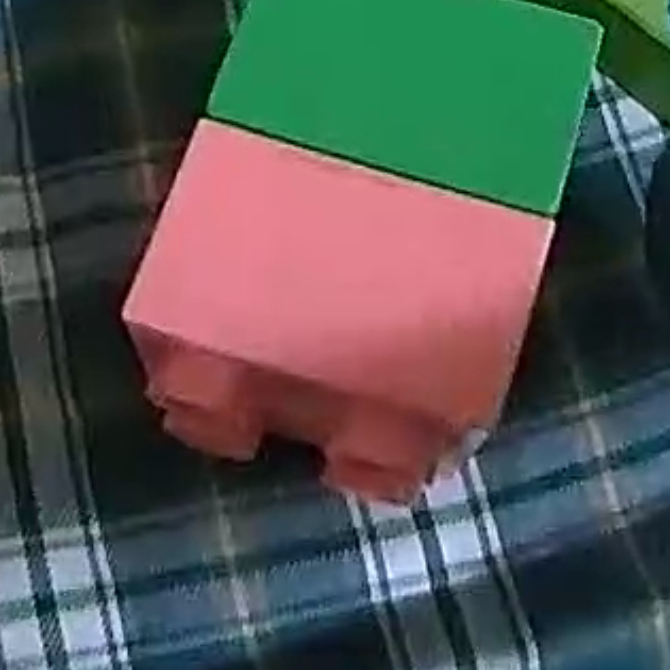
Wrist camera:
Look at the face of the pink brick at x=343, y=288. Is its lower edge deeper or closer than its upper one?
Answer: Closer.
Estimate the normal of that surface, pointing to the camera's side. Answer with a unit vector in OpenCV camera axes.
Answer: [0.04, -0.19, -0.98]
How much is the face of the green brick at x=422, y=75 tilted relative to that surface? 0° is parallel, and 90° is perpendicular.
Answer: 2°.
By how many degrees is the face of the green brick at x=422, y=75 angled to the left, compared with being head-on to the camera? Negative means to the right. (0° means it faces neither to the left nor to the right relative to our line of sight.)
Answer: -5
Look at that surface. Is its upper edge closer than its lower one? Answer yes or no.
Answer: No.
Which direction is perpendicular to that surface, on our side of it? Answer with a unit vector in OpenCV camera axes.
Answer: [0.02, -0.21, -0.98]
